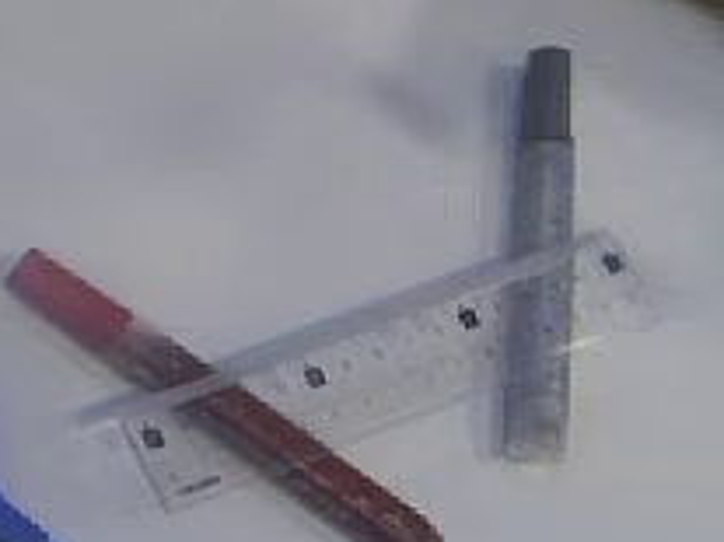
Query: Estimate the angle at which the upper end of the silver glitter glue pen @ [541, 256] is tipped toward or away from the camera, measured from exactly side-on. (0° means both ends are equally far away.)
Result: 30° away from the camera
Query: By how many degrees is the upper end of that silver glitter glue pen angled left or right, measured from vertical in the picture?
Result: 2° right
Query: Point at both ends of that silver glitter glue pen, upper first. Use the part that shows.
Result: [548, 47] and [535, 463]
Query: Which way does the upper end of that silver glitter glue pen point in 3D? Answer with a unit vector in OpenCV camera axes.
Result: [0.06, -0.87, 0.49]
